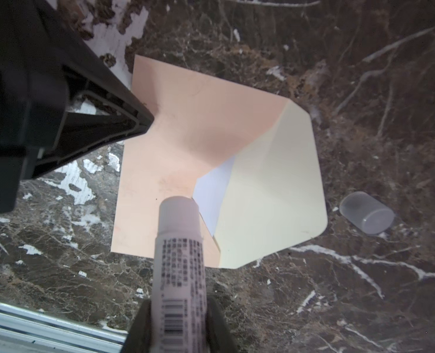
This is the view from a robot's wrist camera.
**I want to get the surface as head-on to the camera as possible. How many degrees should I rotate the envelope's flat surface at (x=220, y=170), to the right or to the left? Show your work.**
Normal (right, down, forward): (0.20, 0.42, -0.88)
Result: Turn it left by 14°.

